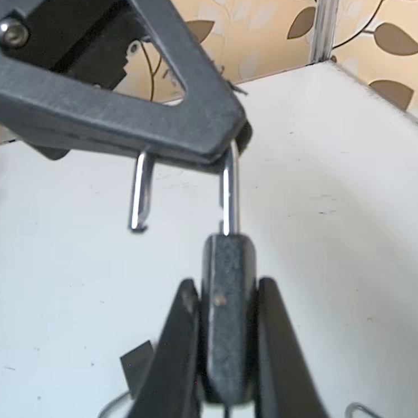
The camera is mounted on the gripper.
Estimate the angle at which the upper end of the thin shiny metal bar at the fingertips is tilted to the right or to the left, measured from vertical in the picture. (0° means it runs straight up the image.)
1° right.
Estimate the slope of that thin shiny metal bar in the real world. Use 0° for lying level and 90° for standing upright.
43°.
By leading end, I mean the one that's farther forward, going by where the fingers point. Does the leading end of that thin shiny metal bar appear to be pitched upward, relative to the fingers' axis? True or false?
True.
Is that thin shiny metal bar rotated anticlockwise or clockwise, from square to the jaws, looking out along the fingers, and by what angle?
2° clockwise.
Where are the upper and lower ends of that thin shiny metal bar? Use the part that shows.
x=231, y=140 and x=229, y=235
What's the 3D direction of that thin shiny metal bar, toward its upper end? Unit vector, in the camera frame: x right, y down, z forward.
[0.03, -1.00, -0.01]
